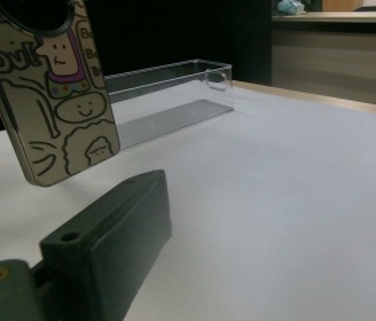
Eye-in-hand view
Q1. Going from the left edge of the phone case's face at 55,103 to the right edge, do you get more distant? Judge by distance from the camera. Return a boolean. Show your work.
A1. Normal (right, down, forward): (0.71, 0.14, -0.69)
Result: True

